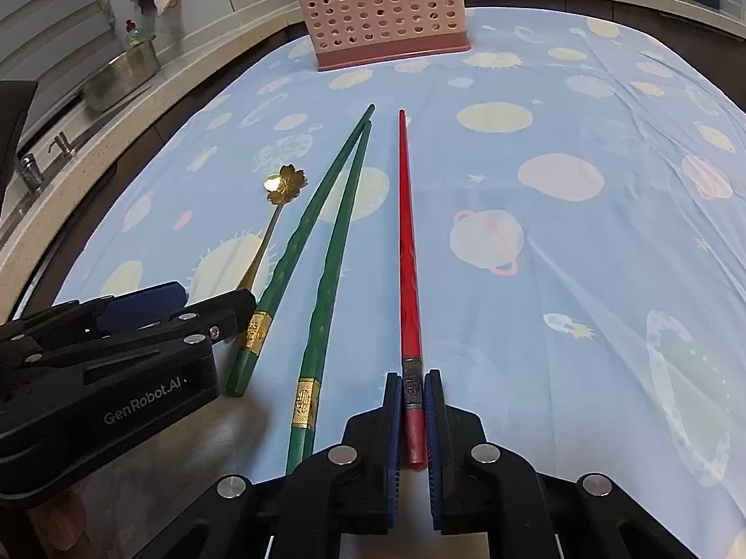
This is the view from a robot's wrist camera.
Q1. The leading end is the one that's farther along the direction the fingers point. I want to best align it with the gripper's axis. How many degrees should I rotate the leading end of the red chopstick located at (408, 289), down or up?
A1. turn it 39° down

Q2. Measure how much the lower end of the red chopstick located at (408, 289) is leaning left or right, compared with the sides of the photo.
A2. 2° right

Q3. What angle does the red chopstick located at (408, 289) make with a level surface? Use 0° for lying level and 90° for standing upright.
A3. 1°

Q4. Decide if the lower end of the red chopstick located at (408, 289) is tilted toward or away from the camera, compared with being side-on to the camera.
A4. toward the camera

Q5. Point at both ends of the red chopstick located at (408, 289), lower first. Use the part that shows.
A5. (416, 468) and (401, 110)

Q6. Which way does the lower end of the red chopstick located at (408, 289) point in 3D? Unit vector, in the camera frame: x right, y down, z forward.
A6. x=-0.03, y=0.77, z=-0.63

